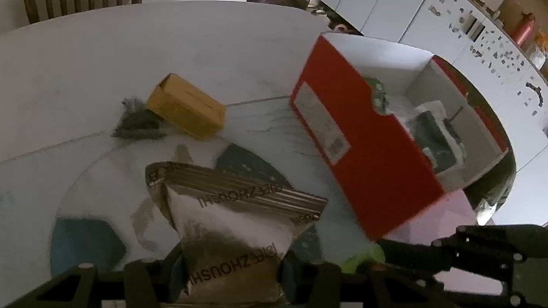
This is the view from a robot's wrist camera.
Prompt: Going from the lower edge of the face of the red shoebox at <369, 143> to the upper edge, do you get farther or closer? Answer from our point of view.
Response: Closer.

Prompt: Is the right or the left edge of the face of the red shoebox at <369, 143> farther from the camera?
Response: Left.

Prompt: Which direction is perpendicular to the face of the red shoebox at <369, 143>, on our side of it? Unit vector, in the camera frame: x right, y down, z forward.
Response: (-0.84, 0.18, -0.51)

